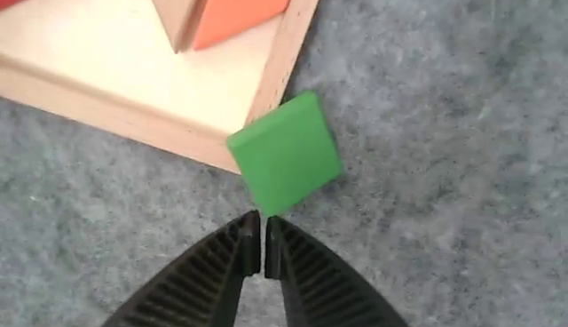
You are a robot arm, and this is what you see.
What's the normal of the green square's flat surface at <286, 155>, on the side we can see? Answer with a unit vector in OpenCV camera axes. (0.25, 0.25, -0.94)
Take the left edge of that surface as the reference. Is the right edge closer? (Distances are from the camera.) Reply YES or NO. NO
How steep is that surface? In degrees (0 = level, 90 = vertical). 10°.
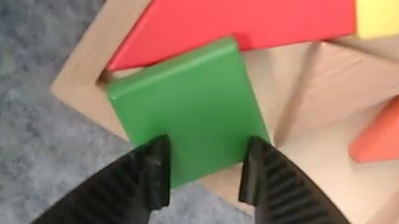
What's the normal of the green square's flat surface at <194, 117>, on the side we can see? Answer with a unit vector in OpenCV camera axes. (0.03, 0.44, -0.90)
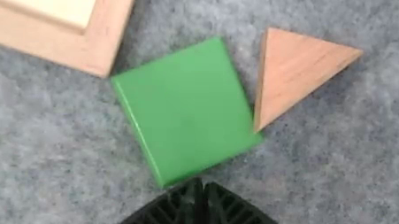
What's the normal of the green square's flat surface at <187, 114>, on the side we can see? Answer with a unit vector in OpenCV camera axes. (0.14, -0.03, -0.99)
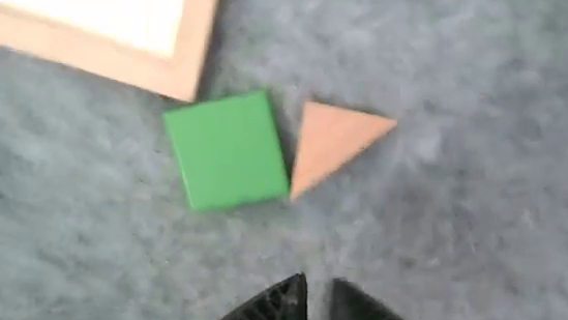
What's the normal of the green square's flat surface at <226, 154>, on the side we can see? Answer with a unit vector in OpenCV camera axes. (0.02, 0.08, -1.00)
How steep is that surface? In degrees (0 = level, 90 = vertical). 2°.
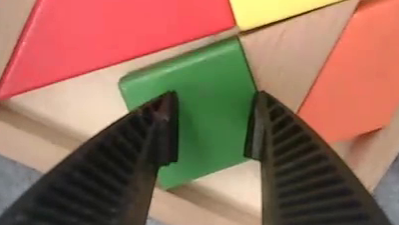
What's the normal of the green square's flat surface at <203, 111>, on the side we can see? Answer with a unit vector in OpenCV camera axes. (0.00, 0.42, -0.91)
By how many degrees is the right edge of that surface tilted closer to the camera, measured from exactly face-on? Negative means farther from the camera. 0
